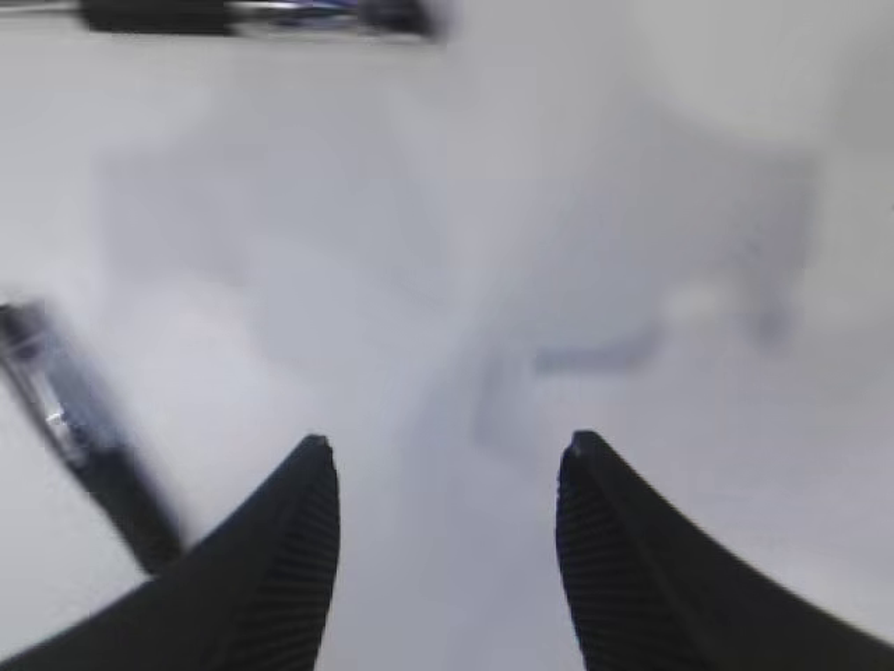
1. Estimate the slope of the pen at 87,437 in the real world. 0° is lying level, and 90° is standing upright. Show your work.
Ends: upper 5,303; lower 165,567
Axis, lower to upper (right, down, forward): x=-0.41, y=-0.88, z=-0.24
Up: x=0.00, y=0.26, z=-0.97
Result: 0 degrees
